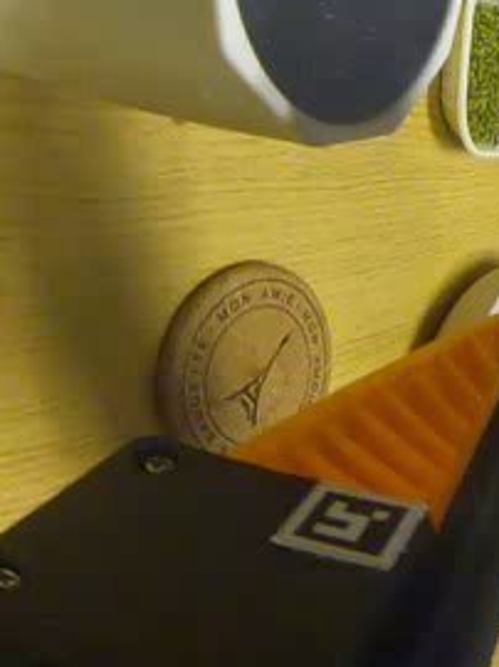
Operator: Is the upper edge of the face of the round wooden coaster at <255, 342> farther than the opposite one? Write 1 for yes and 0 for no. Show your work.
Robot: Normal (right, down, forward): [0.75, 0.11, -0.65]
Result: 0
